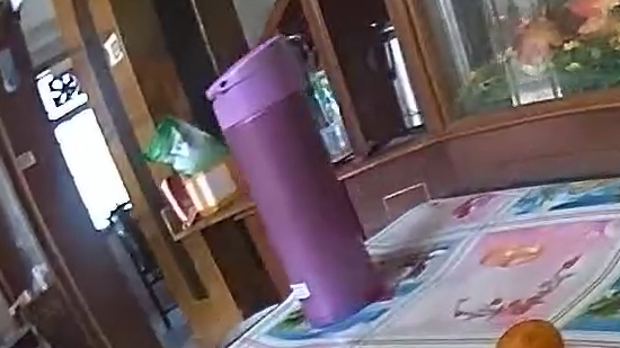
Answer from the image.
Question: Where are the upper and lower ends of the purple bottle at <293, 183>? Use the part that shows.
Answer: <238, 55> and <354, 312>

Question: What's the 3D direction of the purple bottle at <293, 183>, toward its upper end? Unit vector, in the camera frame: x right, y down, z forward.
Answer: [-0.44, -0.90, -0.08]

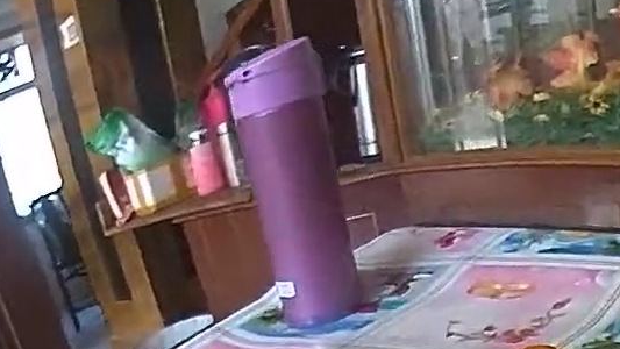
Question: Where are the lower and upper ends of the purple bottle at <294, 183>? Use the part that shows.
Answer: <327, 322> and <266, 46>

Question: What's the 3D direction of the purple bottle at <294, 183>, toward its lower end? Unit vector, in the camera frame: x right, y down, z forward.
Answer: [0.24, 0.97, 0.08]

